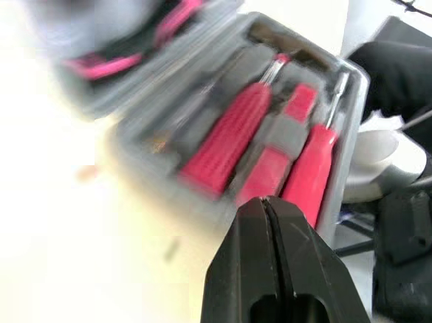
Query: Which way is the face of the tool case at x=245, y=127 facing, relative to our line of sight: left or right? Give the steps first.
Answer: Normal (right, down, forward): [0.33, -0.54, -0.77]
Result: right
